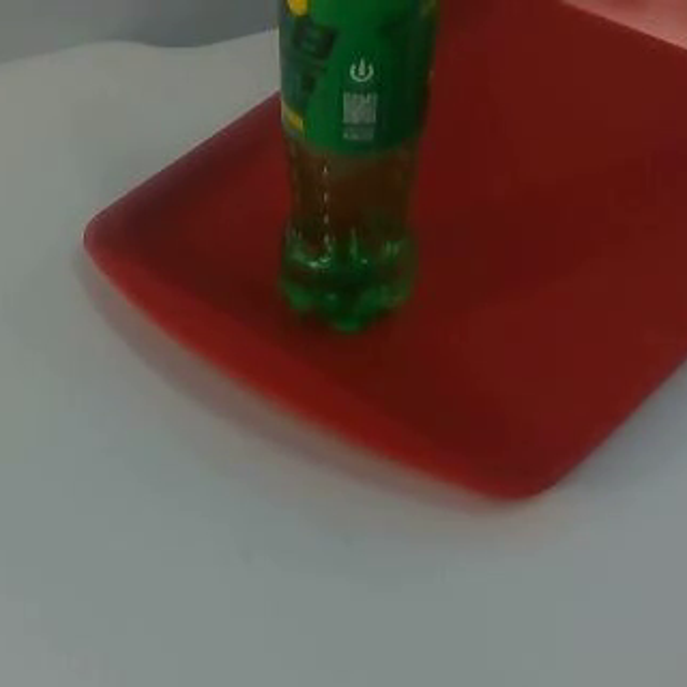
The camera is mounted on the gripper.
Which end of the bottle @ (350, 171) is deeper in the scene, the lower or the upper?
the lower end
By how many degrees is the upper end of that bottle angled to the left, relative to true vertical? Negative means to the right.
-1
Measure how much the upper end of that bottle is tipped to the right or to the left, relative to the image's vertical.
3° to the right
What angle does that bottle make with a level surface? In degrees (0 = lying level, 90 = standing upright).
82°
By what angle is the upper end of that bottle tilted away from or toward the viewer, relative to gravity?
8° toward the viewer
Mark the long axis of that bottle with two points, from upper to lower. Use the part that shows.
(360, 0) and (341, 329)
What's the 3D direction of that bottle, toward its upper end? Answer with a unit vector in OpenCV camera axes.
[0.03, -0.64, -0.77]
